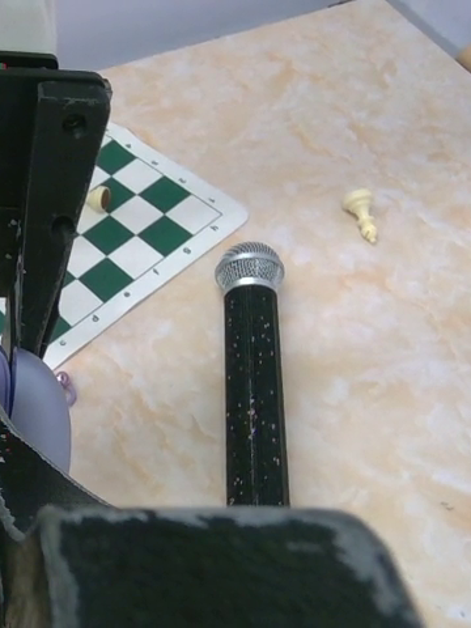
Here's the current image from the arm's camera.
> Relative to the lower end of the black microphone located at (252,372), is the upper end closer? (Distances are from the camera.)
No
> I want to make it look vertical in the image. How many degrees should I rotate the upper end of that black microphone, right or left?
Turn it right by 3 degrees
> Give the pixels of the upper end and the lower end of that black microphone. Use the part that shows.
(245,242) and (259,507)
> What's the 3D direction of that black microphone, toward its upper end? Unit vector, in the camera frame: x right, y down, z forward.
[-0.03, -0.87, 0.49]
